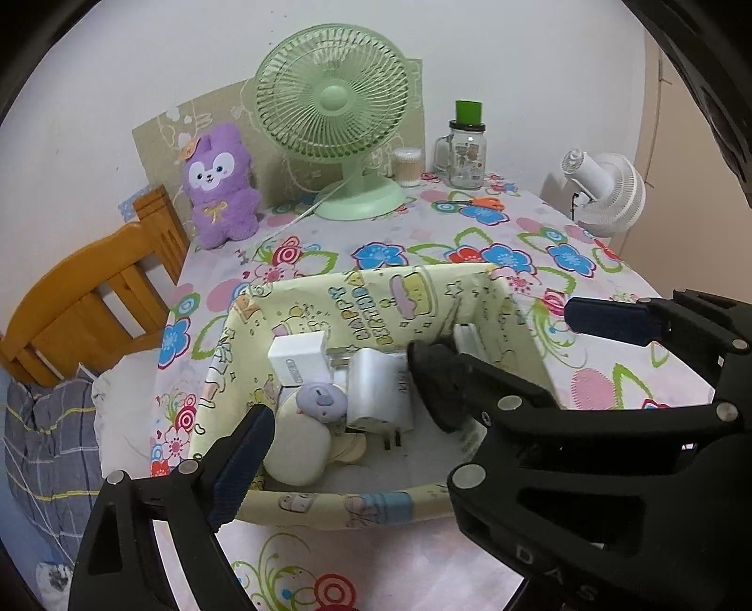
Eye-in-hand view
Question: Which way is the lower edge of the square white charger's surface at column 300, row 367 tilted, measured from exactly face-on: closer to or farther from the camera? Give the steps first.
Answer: Normal (right, down, forward): (-0.01, 0.50, -0.87)
Result: Farther

